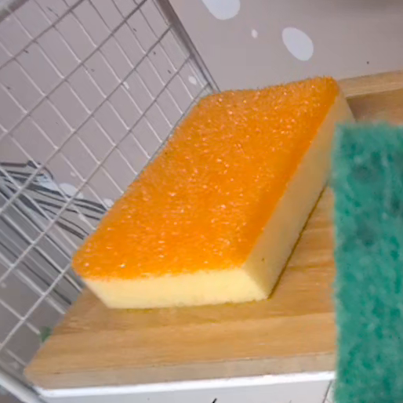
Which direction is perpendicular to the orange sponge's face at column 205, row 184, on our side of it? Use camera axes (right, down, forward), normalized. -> (-0.52, -0.76, -0.39)
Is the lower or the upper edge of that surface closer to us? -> Lower
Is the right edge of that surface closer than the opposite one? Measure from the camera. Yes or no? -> Yes
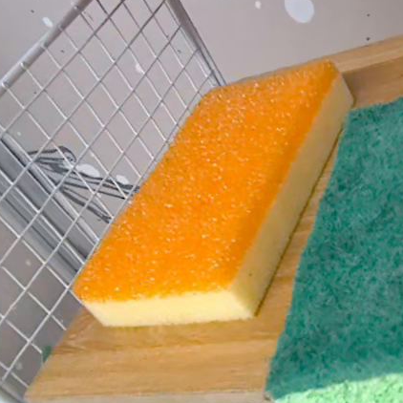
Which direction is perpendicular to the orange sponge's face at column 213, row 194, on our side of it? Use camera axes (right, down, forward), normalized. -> (-0.54, -0.72, -0.43)
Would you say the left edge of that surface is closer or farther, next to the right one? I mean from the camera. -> Farther
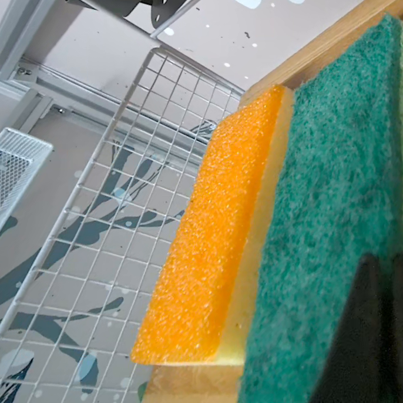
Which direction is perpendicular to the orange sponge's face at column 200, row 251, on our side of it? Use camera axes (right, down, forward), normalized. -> (-0.87, -0.36, -0.33)
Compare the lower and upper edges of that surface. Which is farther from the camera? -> Upper
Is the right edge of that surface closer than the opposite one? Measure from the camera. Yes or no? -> Yes
